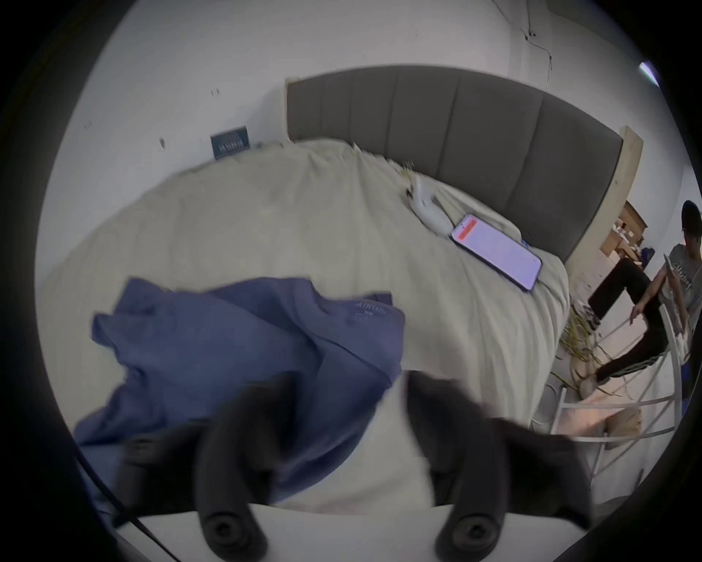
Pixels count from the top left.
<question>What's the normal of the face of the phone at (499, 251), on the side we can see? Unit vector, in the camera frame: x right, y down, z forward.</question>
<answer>x=-0.20, y=-0.51, z=-0.84</answer>
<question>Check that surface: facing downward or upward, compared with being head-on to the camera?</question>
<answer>upward</answer>
